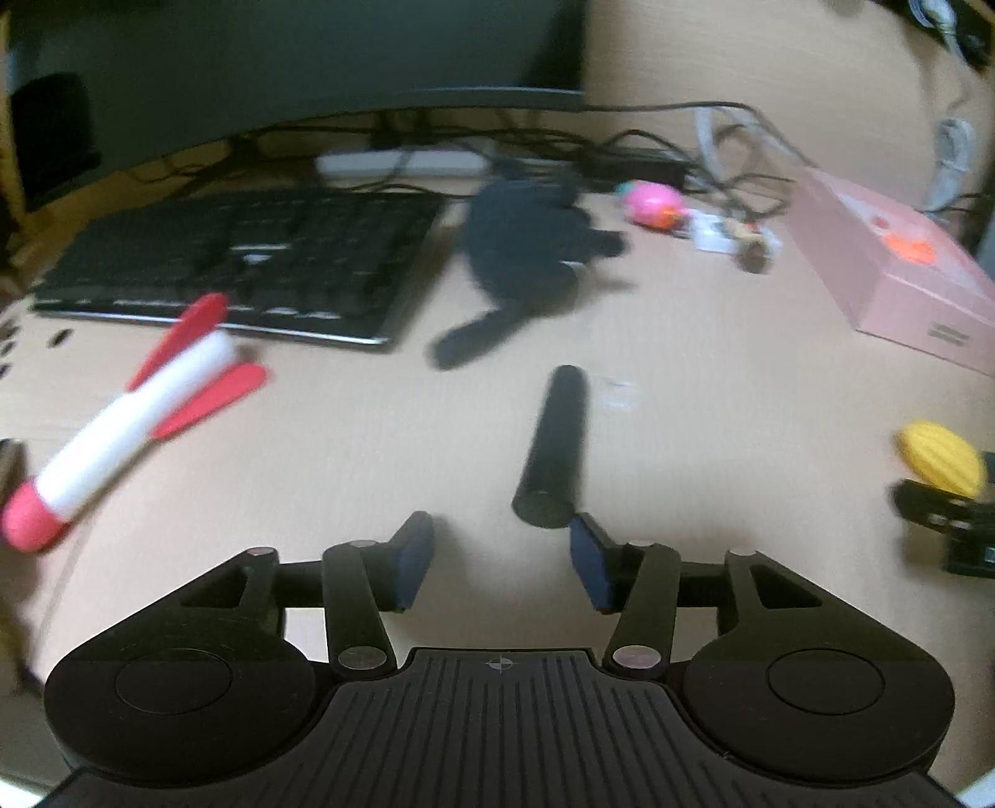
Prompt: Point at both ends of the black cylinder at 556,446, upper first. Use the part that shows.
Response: 574,366 and 537,526

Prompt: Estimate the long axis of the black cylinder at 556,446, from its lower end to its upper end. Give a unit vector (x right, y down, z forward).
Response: x=0.25, y=-0.64, z=0.73

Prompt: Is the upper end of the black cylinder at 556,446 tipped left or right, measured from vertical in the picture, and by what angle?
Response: 13 degrees right

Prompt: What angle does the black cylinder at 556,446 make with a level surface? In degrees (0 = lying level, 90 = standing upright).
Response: 6 degrees

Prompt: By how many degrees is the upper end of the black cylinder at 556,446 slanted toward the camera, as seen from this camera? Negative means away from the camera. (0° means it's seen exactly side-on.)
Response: -46

